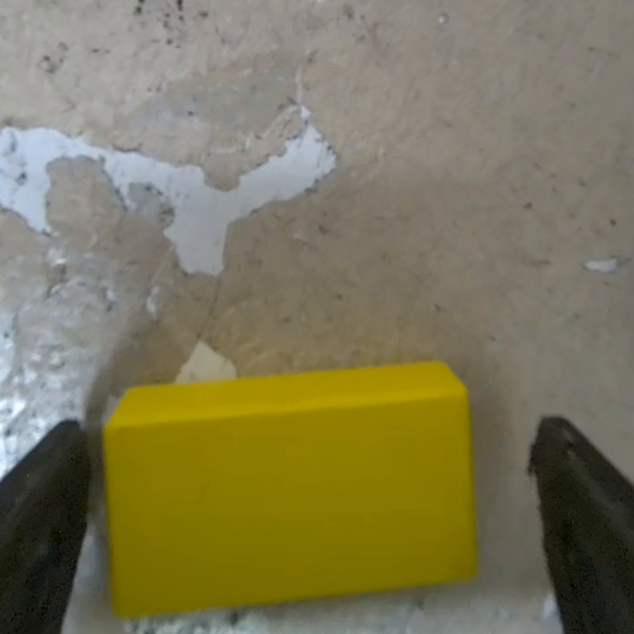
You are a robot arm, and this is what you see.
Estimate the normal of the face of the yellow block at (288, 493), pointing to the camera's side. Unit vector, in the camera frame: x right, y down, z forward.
(0.08, 0.24, -0.97)

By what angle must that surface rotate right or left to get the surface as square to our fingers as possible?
Turn it left by 4°.

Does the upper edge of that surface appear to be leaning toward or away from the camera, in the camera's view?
Toward.

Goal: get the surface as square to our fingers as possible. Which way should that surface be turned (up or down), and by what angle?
Turn it down by 30°.

